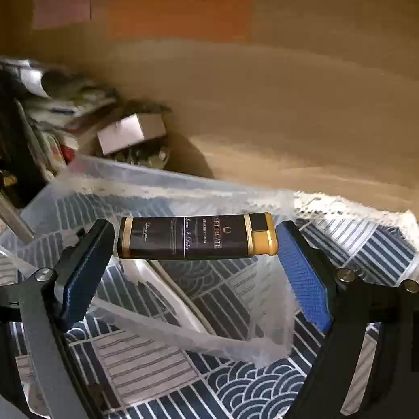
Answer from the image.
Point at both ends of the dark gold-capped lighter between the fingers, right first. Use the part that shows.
(277, 235) and (116, 238)
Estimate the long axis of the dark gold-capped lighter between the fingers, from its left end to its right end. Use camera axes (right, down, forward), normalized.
x=1.00, y=-0.03, z=-0.02
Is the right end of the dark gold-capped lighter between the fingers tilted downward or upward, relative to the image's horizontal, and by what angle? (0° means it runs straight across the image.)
1° upward
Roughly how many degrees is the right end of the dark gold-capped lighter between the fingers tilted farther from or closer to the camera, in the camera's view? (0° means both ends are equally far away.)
5° closer to the camera
